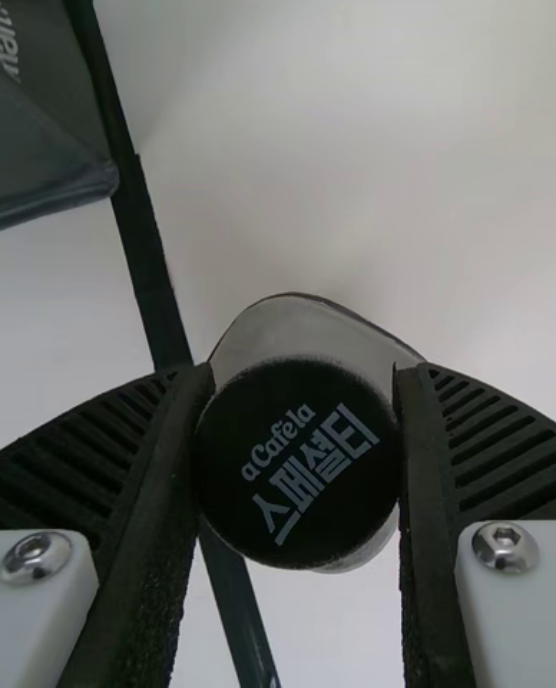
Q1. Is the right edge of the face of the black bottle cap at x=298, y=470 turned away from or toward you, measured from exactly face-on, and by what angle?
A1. 8° toward me.

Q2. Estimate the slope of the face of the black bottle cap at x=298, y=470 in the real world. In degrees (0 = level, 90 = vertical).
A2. 10°.

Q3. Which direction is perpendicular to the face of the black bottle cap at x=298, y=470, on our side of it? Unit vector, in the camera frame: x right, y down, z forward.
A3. x=-0.17, y=0.06, z=-0.98

